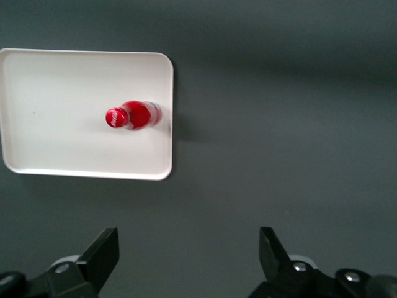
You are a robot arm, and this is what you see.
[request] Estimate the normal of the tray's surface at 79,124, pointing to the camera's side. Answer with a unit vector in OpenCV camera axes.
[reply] [-0.02, 0.15, -0.99]
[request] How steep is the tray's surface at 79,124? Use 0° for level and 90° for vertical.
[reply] 0 degrees
